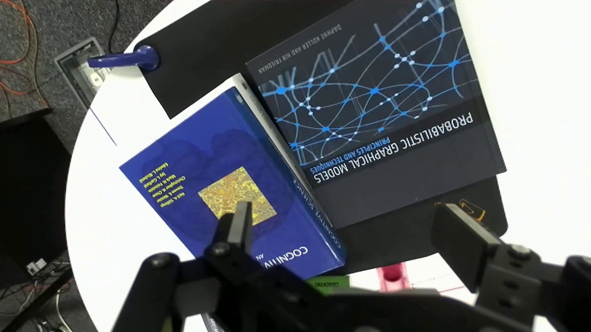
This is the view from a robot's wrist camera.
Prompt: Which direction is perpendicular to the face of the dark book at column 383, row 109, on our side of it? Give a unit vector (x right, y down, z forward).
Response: x=-0.12, y=0.39, z=-0.91

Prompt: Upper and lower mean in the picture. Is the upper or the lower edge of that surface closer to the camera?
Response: Upper.

